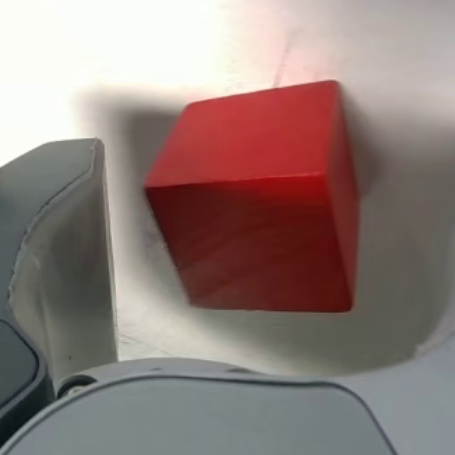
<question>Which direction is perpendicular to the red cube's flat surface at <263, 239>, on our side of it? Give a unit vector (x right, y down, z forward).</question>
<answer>x=-0.12, y=0.56, z=-0.82</answer>
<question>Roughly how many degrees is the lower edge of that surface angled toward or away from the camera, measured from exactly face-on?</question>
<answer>Away by 36 degrees</answer>
